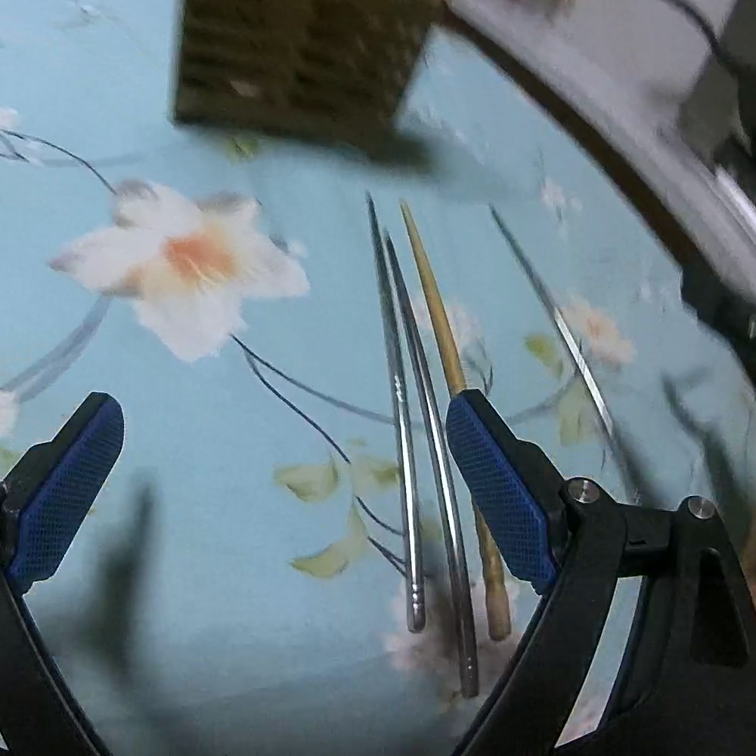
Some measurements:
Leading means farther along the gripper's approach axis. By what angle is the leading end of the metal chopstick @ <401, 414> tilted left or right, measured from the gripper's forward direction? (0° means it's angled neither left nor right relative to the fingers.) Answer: right by 2 degrees
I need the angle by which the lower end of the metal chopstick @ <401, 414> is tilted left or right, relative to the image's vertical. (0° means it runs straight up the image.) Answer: right by 6 degrees
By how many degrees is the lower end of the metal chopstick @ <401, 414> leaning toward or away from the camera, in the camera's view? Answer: toward by 30 degrees
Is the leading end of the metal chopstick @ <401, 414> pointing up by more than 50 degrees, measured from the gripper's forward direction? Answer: no
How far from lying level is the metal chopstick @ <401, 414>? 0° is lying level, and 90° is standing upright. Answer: 0 degrees
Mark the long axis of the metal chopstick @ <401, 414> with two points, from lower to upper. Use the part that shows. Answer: <416, 632> and <368, 193>
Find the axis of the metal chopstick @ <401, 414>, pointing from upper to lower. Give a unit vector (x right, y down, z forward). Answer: x=0.10, y=0.88, z=-0.47
